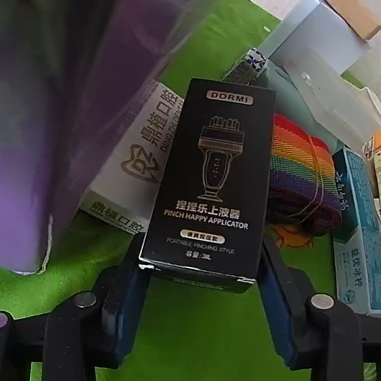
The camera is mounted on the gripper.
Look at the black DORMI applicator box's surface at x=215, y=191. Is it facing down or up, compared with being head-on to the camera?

Up

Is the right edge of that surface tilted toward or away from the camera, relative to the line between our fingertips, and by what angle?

2° toward

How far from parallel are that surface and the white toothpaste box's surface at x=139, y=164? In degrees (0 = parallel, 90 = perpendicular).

33°

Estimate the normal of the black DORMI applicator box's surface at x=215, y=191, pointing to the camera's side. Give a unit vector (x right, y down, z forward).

[-0.05, -0.44, -0.90]

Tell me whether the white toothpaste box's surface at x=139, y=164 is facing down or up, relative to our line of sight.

Up

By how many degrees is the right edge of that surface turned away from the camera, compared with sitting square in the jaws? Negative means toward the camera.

32

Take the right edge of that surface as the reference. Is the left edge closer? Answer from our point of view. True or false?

True

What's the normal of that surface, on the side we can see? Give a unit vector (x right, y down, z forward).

[0.51, -0.36, -0.78]

